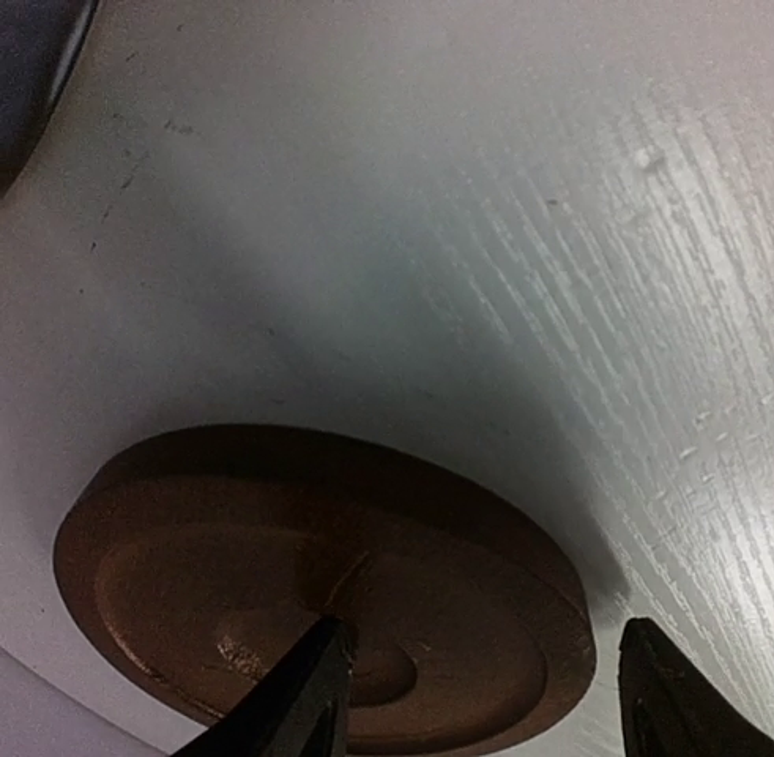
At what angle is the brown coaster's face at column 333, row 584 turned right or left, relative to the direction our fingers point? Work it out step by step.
Normal (right, down, forward): x=-0.13, y=0.52, z=-0.84
Fingers: x=0.17, y=-0.44, z=0.88
Result: 2° right.
